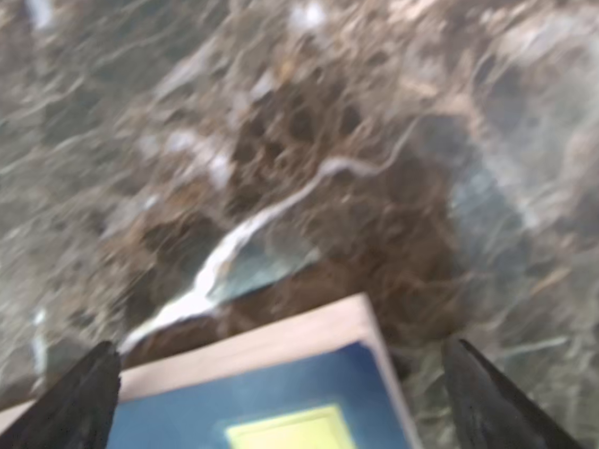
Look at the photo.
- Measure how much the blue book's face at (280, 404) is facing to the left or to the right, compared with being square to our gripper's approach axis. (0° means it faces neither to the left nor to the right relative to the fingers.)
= left by 6°
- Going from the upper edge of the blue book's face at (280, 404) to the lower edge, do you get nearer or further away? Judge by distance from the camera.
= further away
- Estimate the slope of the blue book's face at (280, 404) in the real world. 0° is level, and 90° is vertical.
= 3°
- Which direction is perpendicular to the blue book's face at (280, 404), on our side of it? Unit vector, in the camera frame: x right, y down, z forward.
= (-0.04, 0.41, -0.91)
